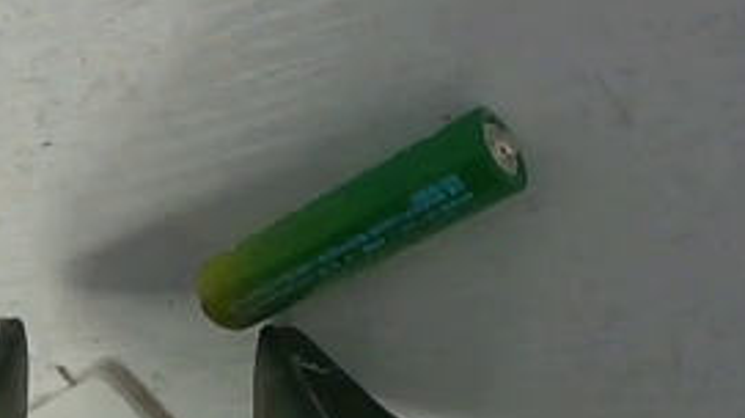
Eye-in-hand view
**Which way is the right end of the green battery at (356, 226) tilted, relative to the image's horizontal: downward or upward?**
Up.

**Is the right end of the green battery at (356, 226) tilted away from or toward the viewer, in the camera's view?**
Toward.

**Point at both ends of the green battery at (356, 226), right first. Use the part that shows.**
(513, 137) and (204, 312)

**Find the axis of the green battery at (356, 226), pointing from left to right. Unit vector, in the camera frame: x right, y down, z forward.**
x=0.76, y=-0.44, z=-0.48

